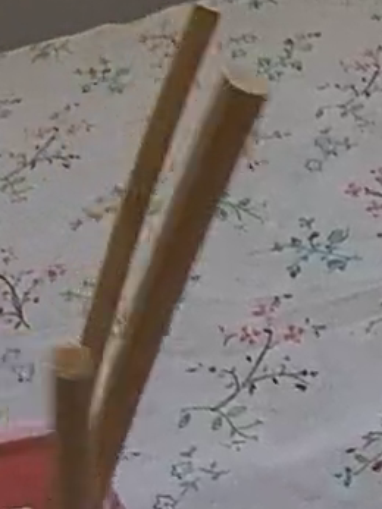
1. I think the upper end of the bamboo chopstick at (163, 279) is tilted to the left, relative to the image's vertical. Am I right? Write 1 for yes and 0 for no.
0
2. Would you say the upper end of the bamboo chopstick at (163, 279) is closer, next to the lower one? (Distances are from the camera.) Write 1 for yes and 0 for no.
1
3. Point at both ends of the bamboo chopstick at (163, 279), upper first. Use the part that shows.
(244, 84) and (94, 479)
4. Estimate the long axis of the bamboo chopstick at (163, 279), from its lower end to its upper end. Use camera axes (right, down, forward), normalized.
(0.30, -0.73, -0.61)
